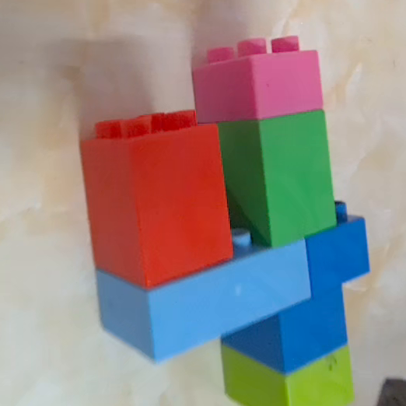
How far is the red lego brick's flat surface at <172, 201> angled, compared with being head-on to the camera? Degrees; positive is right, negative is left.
33
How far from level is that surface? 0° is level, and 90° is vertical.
4°
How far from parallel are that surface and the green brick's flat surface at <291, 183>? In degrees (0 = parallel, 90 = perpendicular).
3°
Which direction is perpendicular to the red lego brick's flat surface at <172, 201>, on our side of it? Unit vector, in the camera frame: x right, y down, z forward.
[0.59, 0.07, -0.80]
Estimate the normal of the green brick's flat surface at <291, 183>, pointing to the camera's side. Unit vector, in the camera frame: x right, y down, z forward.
[0.63, 0.09, -0.77]
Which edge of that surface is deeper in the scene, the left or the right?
right
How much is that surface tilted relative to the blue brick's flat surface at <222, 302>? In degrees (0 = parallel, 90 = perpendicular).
3°
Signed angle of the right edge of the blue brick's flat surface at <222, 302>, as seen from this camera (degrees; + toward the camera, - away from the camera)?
-41
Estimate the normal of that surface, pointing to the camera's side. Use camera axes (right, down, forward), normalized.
[0.63, 0.04, -0.78]
